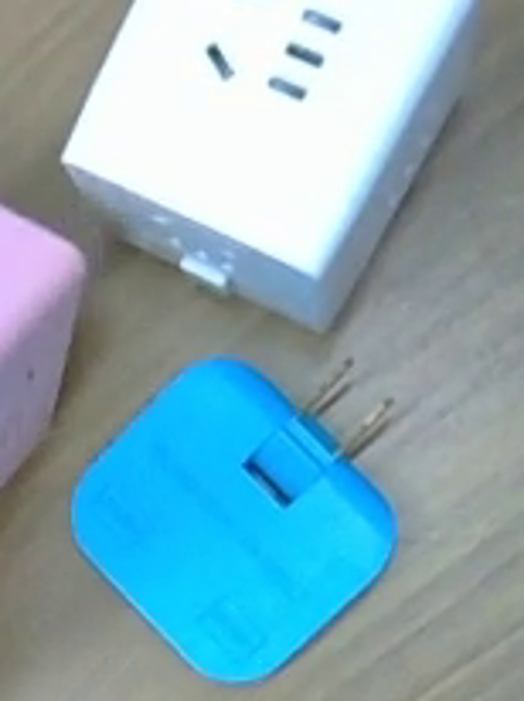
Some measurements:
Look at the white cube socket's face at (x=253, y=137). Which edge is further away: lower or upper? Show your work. Normal (right, down, forward): x=-0.07, y=-0.21, z=-0.98
Result: Upper
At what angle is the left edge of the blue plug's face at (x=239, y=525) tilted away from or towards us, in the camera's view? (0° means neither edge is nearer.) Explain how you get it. Normal (right, down, forward): x=-0.07, y=-0.19, z=-0.98
Result: 5° away
